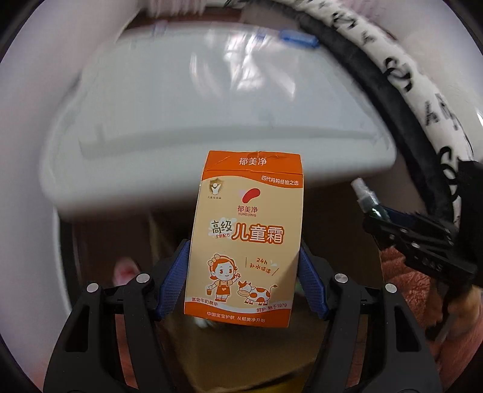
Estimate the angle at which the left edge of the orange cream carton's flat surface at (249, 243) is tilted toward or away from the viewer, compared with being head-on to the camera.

3° away.

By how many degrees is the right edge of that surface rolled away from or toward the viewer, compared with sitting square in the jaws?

6° toward.

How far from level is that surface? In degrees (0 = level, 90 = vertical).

19°.

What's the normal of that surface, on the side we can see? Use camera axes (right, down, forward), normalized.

[-0.10, -0.30, -0.95]

